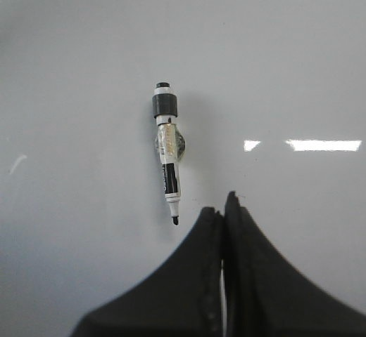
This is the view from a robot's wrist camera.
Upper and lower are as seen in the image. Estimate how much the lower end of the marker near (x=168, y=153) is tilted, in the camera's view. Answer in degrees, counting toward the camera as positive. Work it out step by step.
Ends: lower (x=174, y=224); upper (x=162, y=82)
Axis, upper to lower (right, down, forward): (0.09, 1.00, -0.04)
Result: 5
